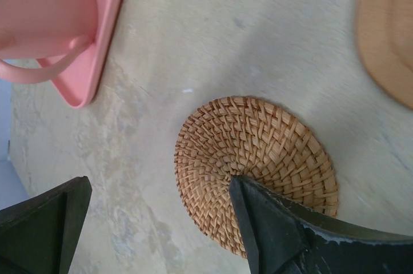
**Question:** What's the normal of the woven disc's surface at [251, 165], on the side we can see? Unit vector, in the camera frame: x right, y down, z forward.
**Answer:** (-0.53, 0.15, -0.84)

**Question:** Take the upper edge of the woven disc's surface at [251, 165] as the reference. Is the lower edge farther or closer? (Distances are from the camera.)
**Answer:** Farther.

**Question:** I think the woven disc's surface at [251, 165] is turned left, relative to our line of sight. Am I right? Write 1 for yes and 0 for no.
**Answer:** 1

